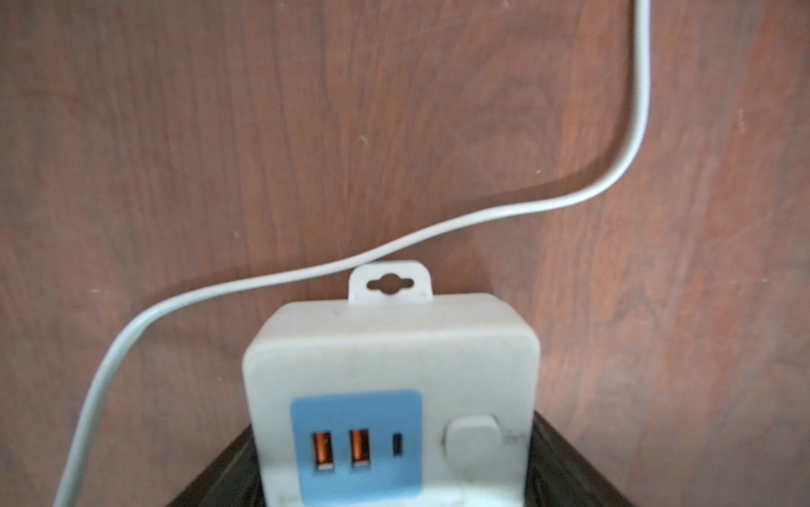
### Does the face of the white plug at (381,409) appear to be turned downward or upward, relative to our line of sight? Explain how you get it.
Normal (right, down, forward): (0.08, 0.13, -0.99)
Result: Downward

